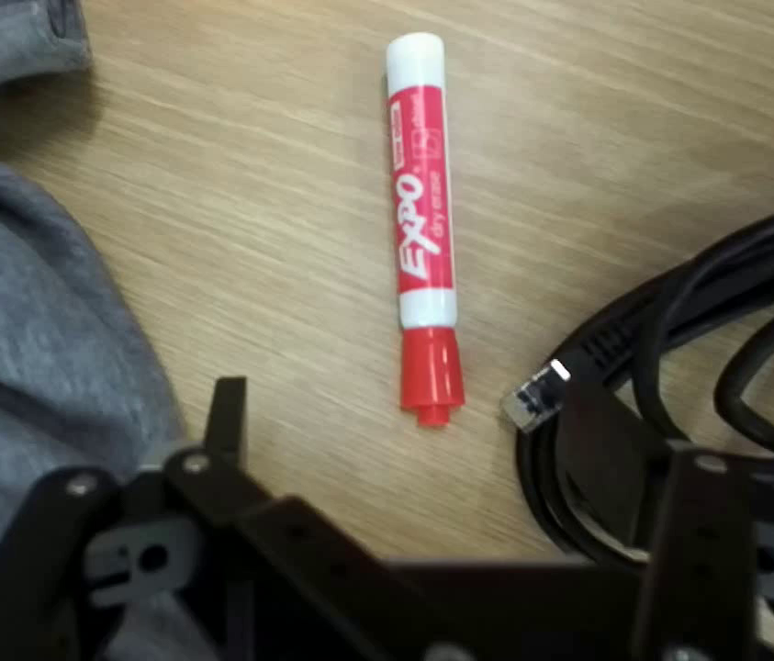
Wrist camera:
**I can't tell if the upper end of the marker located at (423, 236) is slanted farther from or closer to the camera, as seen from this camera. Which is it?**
Farther from the camera

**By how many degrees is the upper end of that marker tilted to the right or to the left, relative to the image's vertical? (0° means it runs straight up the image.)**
3° to the left

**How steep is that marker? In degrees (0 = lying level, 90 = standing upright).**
4°

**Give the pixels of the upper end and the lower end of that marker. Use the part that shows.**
(413, 33) and (432, 425)

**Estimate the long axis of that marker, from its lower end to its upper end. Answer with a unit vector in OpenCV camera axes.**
x=-0.04, y=-0.99, z=0.10

